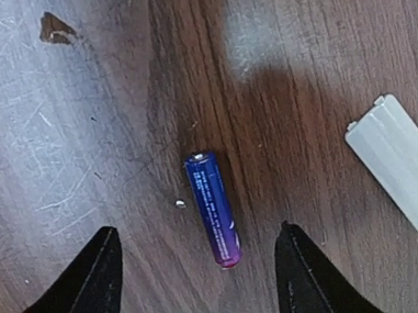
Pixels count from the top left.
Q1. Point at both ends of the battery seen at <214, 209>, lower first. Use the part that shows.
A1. <233, 266> and <196, 153>

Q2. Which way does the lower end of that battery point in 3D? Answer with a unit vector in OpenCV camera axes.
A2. (0.27, 0.90, 0.34)

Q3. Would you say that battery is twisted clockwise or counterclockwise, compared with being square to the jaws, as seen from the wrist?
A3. CCW.

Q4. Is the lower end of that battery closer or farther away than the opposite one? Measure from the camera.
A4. Farther away.

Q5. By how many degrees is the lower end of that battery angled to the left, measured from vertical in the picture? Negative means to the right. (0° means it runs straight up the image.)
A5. -18

